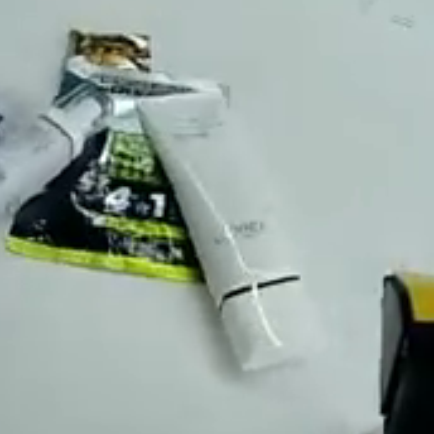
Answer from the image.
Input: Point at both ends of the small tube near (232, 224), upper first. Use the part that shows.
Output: (174, 86) and (286, 362)
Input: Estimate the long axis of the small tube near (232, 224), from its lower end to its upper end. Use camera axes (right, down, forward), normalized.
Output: x=-0.30, y=-0.76, z=0.58
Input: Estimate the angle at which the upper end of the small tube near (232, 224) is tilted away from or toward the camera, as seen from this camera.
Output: 37 deg away from the camera
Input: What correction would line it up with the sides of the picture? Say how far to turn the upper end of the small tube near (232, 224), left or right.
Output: Turn it 22 deg right
